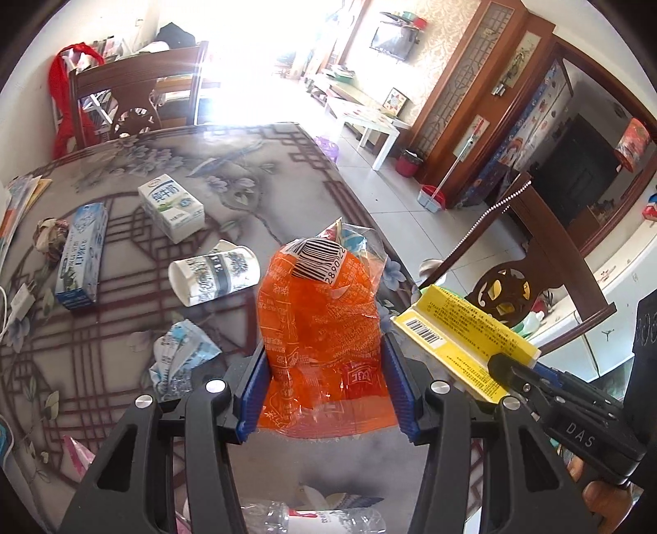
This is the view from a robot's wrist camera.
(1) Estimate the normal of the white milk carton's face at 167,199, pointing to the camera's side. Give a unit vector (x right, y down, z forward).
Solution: (0.30, -0.60, -0.74)
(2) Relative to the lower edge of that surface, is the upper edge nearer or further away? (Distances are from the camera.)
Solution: further away
